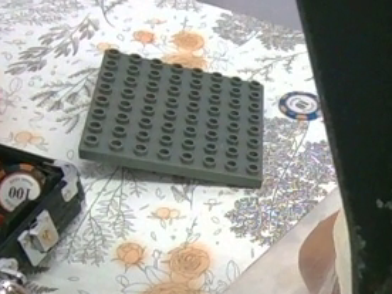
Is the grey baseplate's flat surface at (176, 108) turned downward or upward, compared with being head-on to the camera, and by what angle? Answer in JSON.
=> {"direction": "up", "degrees": 54}
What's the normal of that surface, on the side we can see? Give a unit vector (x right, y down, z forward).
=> (0.09, -0.77, -0.63)
